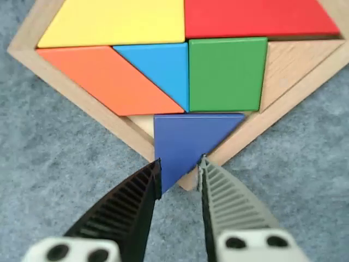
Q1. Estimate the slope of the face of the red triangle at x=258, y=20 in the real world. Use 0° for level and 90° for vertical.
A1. 1 deg.

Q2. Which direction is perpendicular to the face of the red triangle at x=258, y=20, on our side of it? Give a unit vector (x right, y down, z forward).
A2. (-0.01, 0.44, -0.90)

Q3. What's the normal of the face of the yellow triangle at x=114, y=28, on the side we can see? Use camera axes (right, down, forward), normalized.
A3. (-0.03, 0.41, -0.91)

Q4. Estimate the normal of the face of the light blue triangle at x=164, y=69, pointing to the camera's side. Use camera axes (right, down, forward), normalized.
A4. (-0.03, 0.46, -0.89)

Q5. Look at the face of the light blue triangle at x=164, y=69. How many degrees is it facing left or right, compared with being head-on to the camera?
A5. 4 deg left.

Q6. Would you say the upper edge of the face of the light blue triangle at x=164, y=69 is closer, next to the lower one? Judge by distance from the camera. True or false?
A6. True.

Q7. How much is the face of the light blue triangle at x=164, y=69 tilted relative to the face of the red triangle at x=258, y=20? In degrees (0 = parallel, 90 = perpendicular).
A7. 2 deg.

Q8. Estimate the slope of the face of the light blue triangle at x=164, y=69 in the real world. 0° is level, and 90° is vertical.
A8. 2 deg.

